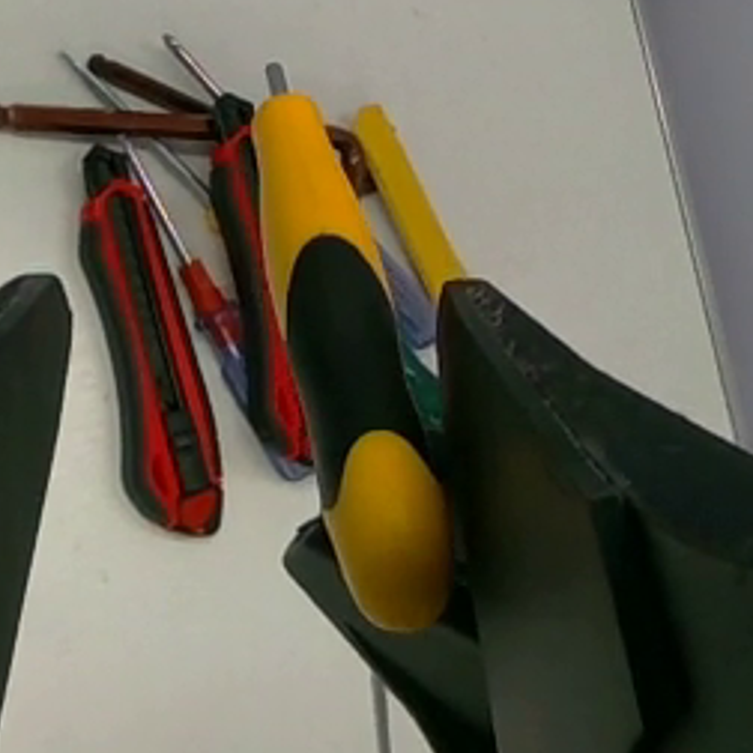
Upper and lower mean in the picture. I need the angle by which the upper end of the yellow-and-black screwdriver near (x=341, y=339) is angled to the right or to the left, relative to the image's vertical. 13° left
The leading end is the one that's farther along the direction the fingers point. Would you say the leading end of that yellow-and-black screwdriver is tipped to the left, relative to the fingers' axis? yep
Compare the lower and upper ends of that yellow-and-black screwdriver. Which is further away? upper
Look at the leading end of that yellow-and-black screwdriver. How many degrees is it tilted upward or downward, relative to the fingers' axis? 4° down
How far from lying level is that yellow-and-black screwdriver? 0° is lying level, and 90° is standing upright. 28°
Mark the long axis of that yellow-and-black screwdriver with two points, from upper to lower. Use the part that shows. (x=276, y=65) and (x=410, y=631)
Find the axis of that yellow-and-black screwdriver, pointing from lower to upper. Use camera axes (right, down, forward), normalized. (-0.21, -0.82, 0.53)
